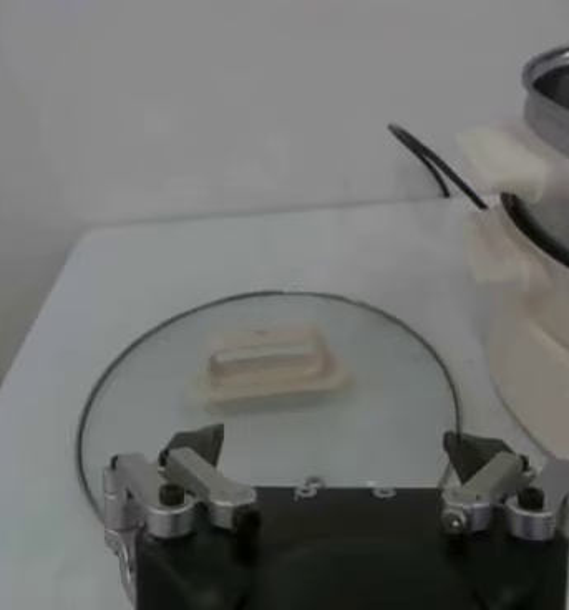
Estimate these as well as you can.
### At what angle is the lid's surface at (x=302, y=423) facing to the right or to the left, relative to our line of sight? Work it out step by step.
Normal (right, down, forward): [-0.07, -0.79, -0.61]
Result: To the left by 4 degrees.

